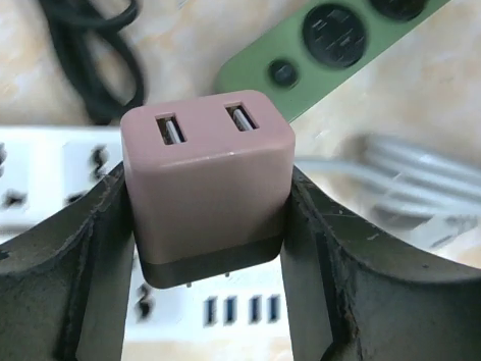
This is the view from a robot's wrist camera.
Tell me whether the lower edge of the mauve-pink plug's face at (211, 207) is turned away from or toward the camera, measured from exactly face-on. Away
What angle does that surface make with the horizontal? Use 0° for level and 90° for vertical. 40 degrees
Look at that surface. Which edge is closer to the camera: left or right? Left
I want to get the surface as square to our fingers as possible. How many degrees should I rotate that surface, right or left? Turn it left by 16 degrees
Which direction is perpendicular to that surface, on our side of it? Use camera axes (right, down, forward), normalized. (0.31, 0.64, -0.71)
